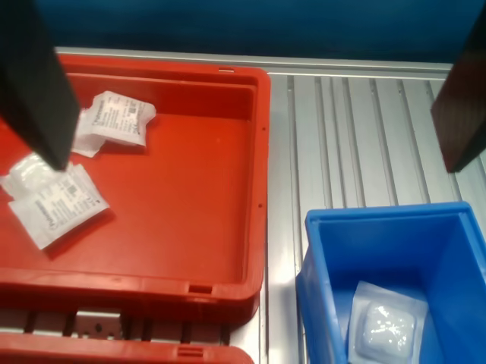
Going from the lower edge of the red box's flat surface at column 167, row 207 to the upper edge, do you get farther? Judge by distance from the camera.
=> Yes
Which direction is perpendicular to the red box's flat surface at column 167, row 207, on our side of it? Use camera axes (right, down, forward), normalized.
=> (0.05, -0.54, -0.84)
